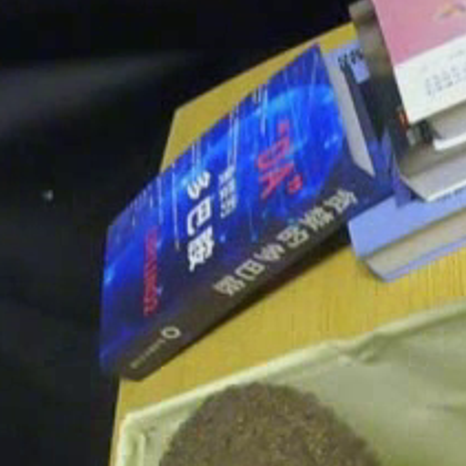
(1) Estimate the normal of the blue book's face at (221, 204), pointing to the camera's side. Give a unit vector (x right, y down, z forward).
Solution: (-0.77, -0.41, -0.49)
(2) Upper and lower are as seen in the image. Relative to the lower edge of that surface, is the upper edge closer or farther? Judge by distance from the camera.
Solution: Farther
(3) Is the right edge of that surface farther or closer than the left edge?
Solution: Closer
